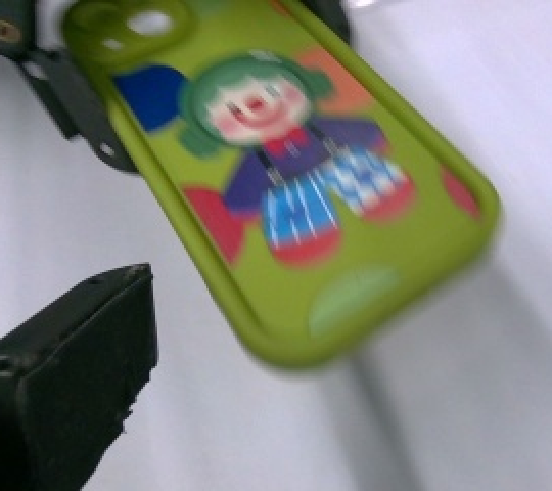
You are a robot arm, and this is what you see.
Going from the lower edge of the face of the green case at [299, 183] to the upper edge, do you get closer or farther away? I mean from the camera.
Farther away.
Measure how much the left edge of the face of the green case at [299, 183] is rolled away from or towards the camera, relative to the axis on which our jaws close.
Away by 2°.
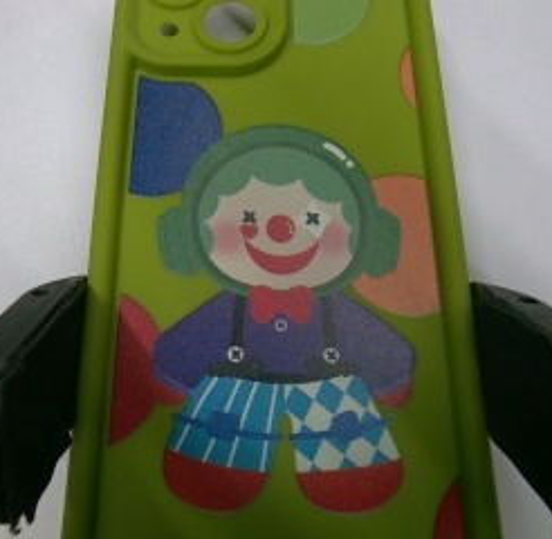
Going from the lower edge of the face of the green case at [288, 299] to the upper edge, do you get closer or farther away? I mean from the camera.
Farther away.
